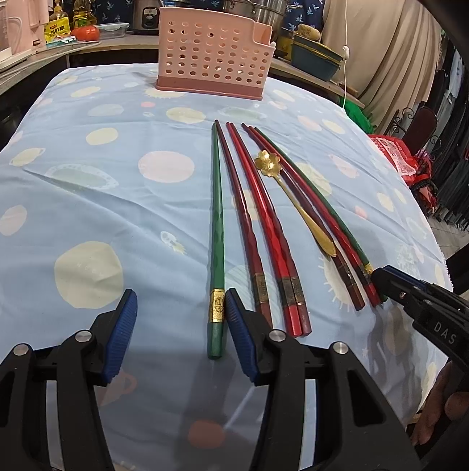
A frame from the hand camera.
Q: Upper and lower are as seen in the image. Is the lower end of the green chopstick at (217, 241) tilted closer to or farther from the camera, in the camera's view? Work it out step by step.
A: Ends: lower (213, 359); upper (214, 123)
Axis, upper to lower (right, down, forward): (0.04, 0.82, -0.57)
Result: Closer.
